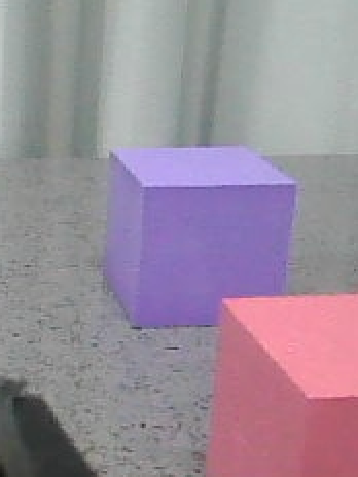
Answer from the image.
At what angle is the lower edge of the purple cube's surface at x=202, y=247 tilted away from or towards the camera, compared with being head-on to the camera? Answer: 22° away
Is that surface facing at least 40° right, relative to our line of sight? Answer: No
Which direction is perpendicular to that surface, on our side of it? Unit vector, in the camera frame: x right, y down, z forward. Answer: [0.26, 0.35, -0.90]
